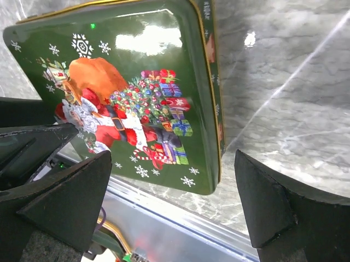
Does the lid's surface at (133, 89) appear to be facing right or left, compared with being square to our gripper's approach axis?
left

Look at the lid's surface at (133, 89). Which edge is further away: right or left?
left

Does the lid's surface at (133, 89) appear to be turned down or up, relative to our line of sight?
down

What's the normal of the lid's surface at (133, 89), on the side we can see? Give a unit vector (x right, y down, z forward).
[-0.40, 0.62, -0.68]

